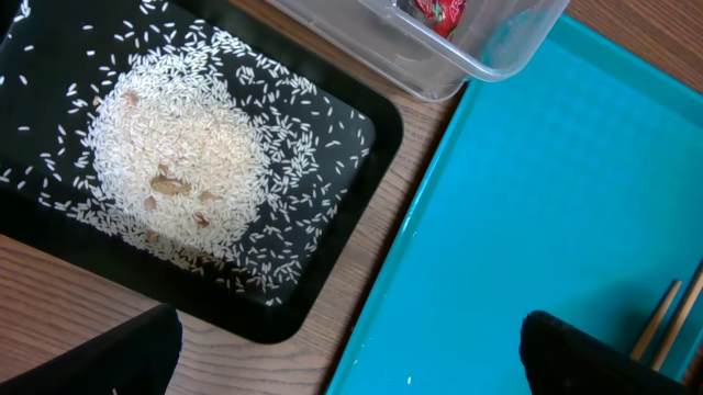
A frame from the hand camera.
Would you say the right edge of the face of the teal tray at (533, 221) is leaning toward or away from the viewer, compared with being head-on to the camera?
away
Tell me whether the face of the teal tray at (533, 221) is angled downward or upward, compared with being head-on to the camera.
down
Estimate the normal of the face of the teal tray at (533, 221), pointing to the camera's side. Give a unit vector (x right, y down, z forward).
[0.13, 0.12, -0.98]
